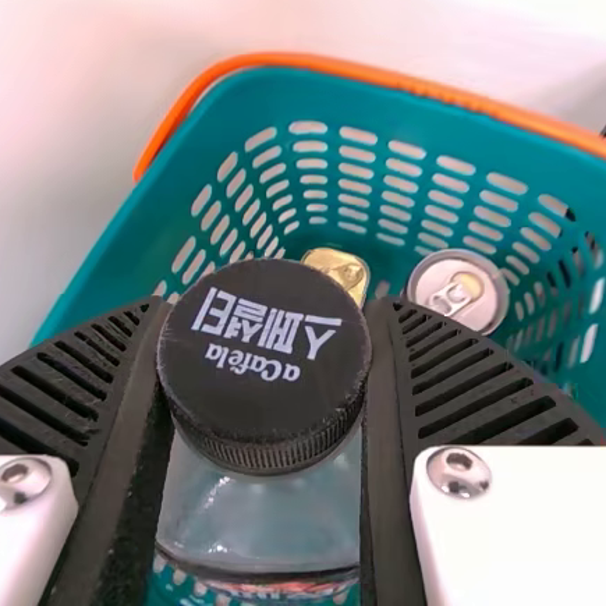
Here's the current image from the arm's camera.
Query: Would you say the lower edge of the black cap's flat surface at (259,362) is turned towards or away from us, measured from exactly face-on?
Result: Towards
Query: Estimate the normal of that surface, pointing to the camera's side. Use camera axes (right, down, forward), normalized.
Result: [-0.02, -0.56, -0.83]
